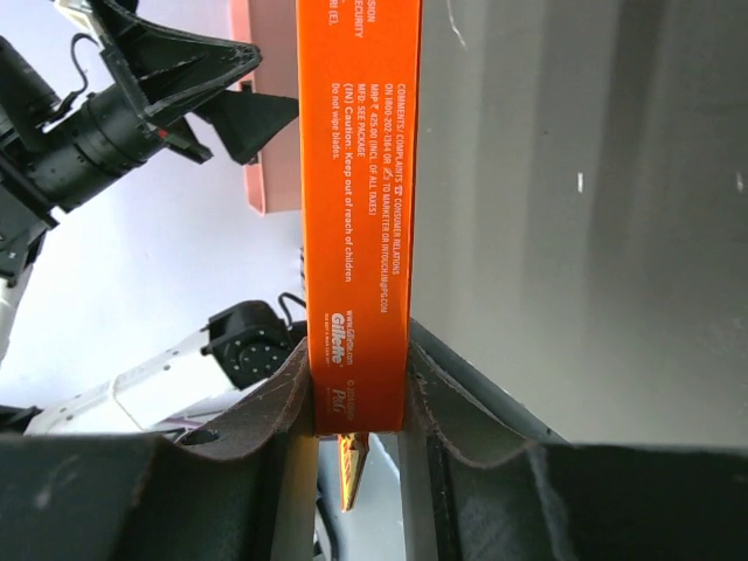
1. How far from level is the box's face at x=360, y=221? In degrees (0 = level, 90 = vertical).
73°.
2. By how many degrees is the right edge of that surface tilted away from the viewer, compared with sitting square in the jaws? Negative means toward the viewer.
2
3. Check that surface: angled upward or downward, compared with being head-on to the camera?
Down.
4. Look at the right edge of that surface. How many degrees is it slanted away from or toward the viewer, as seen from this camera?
2° away.
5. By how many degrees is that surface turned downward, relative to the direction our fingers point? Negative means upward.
-31
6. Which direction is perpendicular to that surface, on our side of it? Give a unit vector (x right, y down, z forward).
[0.05, 0.31, -0.95]
